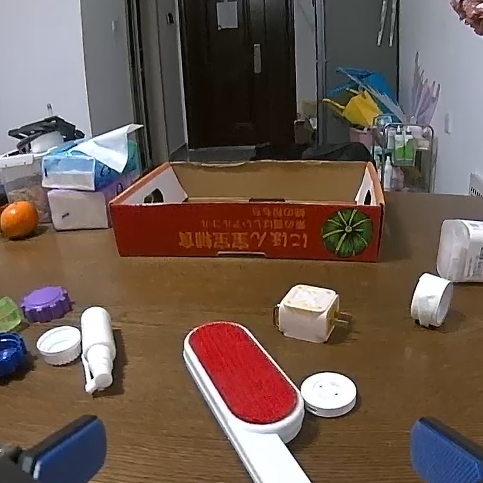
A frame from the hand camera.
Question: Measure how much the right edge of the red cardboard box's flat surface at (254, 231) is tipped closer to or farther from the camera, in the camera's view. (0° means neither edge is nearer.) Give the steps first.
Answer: Normal (right, down, forward): (-0.18, 0.42, -0.89)
Result: Closer to the camera by 10 degrees.

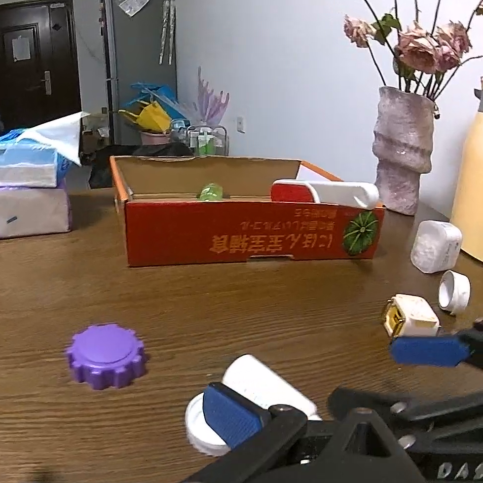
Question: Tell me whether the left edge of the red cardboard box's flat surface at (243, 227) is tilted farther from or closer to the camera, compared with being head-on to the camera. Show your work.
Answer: Normal (right, down, forward): (0.35, 0.47, -0.81)
Result: Closer to the camera.

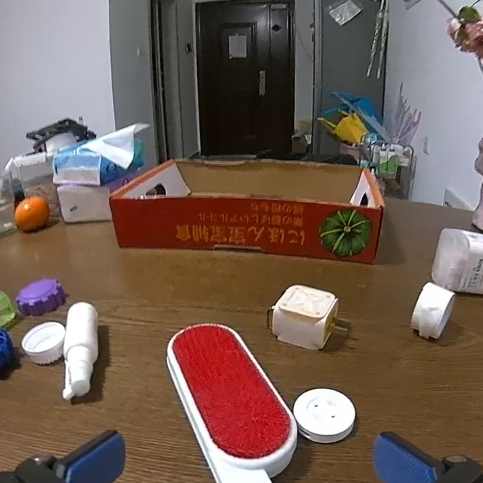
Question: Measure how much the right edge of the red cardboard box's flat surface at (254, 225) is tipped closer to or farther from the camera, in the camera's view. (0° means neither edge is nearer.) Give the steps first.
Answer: Normal (right, down, forward): (-0.20, 0.43, -0.88)
Result: Closer to the camera by 11 degrees.

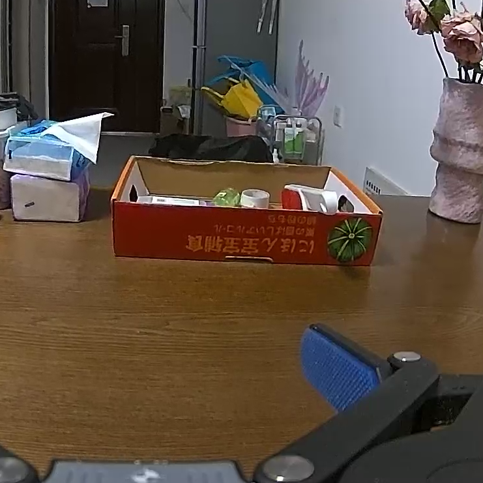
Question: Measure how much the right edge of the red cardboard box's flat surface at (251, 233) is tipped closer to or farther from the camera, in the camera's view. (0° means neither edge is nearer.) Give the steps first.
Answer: Normal (right, down, forward): (0.10, 0.44, -0.89)
Result: Farther from the camera by 7 degrees.

